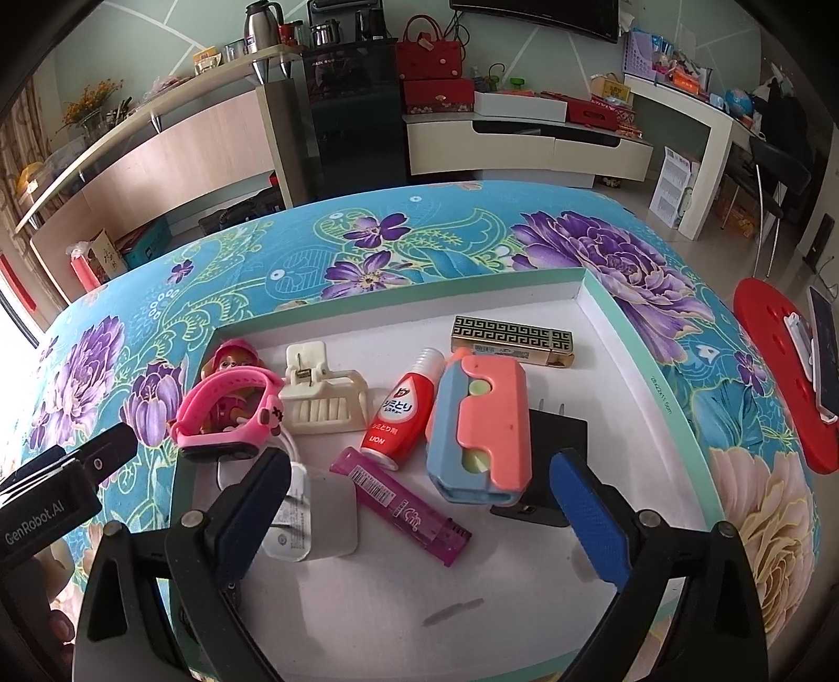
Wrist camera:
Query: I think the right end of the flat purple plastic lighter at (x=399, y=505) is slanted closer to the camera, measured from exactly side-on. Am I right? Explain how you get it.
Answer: Ends: right (x=460, y=554); left (x=341, y=451)
Axis, left to right (right, down, forward): (0.75, 0.48, -0.46)
Result: Yes
